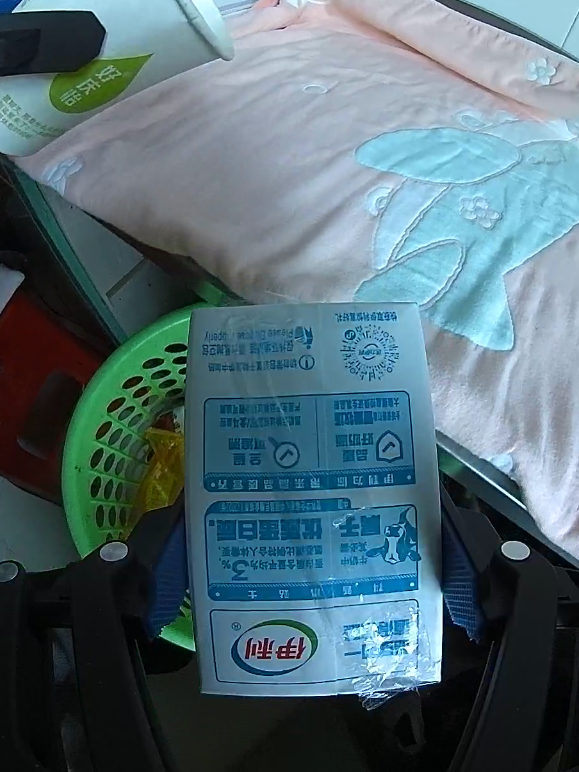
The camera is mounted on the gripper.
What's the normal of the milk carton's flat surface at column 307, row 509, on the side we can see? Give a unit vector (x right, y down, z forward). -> x=-0.03, y=-0.26, z=-0.96
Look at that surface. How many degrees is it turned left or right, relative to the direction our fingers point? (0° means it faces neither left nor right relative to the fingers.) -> 1 deg right
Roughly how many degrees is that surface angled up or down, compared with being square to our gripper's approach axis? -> 32 deg up
